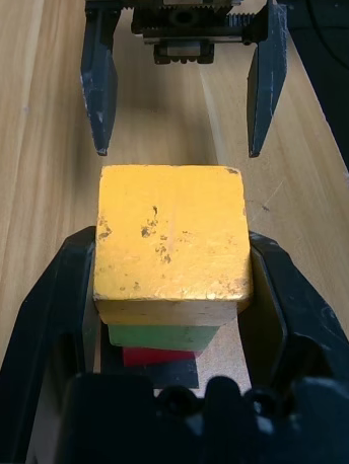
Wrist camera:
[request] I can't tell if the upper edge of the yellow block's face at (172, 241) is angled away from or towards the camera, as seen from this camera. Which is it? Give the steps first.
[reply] Normal (right, down, forward): x=0.06, y=-0.35, z=-0.94
Result: Away.
